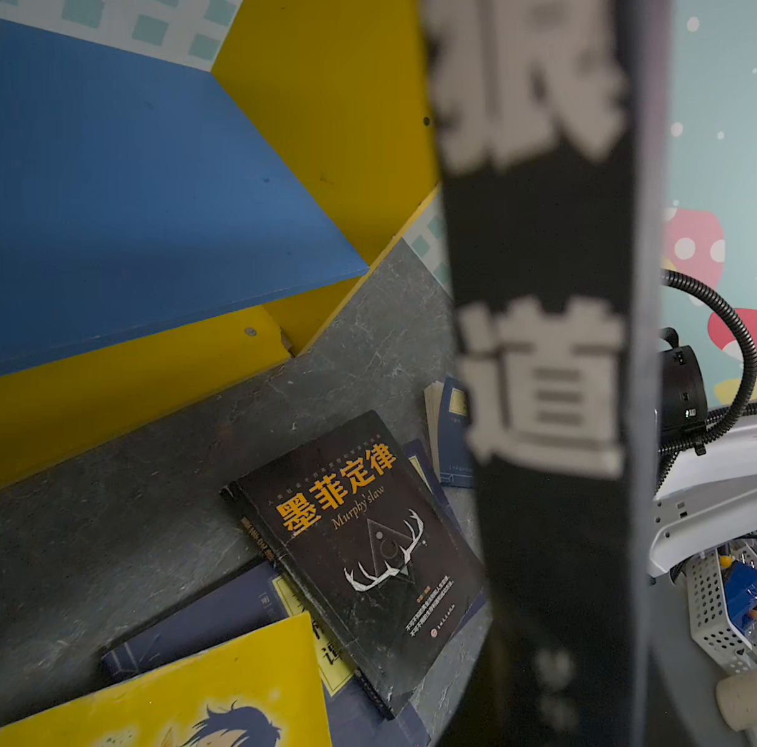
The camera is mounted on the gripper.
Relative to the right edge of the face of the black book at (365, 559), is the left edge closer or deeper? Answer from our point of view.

closer

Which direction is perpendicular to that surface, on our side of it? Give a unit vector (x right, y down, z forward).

x=0.49, y=-0.52, z=-0.70

